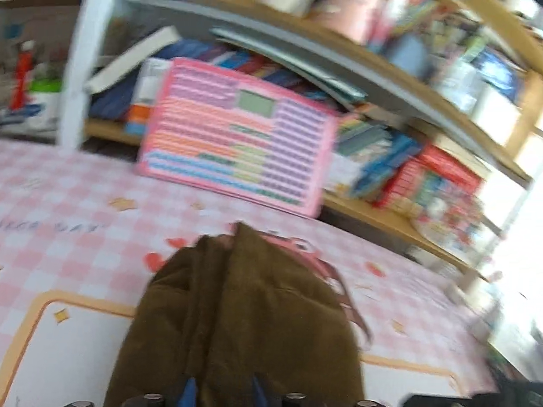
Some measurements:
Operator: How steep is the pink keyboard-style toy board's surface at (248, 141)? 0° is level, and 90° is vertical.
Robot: 63 degrees.
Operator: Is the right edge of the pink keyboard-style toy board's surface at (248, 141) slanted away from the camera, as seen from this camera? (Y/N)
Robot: Y
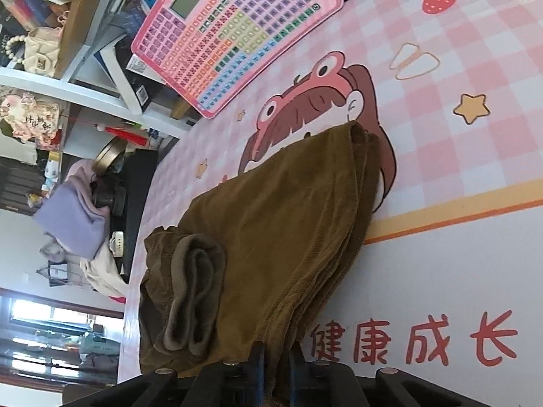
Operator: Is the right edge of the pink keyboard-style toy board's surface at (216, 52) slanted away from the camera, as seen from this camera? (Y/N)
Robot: N
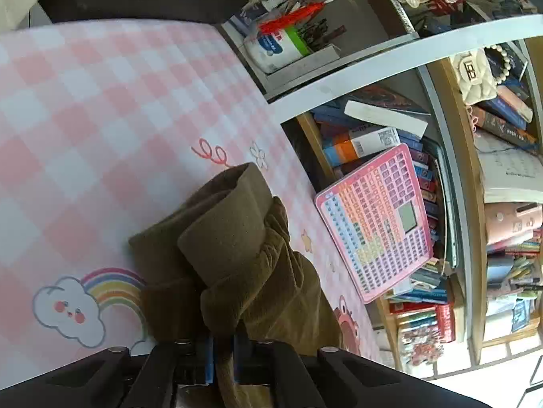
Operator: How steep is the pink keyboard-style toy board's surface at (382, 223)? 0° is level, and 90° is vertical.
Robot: 63 degrees.
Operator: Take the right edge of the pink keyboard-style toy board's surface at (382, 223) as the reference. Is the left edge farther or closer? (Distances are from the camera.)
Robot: Closer.
